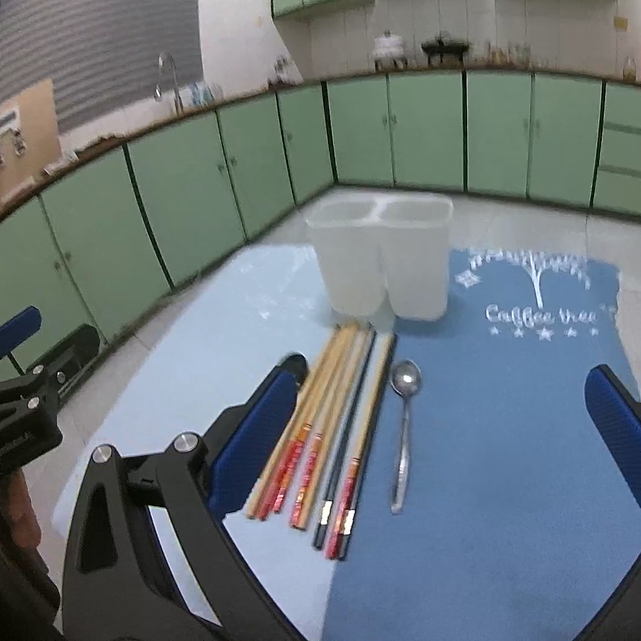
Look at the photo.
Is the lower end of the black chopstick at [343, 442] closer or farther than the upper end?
Closer.
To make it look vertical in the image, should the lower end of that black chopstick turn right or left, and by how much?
Turn it right by 15 degrees.
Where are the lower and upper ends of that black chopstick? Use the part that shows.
[316, 549] and [374, 332]
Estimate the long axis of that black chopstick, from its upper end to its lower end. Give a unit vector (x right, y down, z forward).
x=-0.33, y=0.64, z=-0.69
